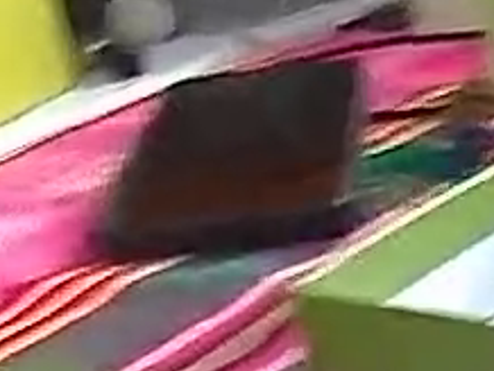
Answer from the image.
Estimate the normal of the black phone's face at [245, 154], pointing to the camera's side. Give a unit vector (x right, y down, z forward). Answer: [-0.17, -0.92, -0.35]
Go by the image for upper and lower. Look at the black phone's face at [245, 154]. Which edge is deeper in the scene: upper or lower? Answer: The upper edge.
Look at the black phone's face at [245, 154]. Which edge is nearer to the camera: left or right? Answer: The right edge.
